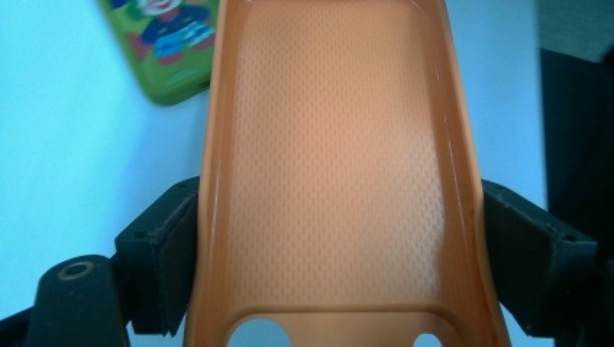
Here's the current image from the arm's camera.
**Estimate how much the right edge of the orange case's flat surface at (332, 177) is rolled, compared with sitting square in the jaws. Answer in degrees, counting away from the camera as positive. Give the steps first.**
Normal (right, down, forward): (0.03, -0.33, -0.95)
Line between the fingertips: (1.00, 0.00, 0.00)
Result: 2

